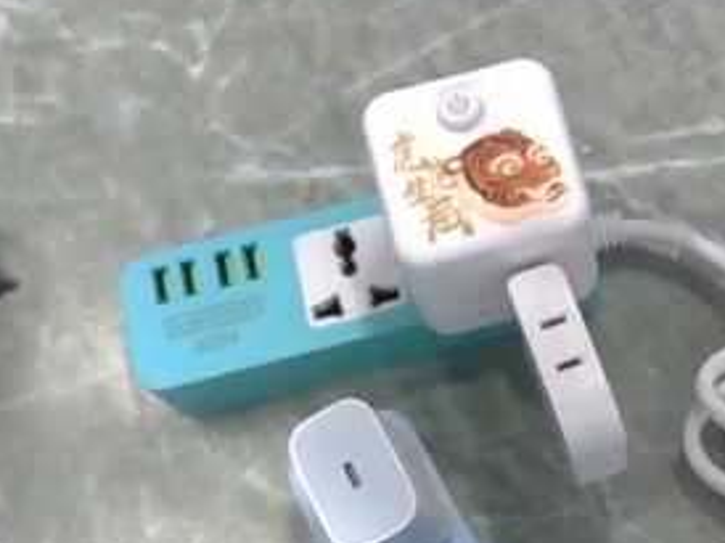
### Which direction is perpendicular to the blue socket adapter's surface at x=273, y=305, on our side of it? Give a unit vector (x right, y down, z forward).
(-0.25, -0.35, -0.90)

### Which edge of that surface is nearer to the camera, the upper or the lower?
The lower edge

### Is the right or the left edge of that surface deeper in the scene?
The left edge

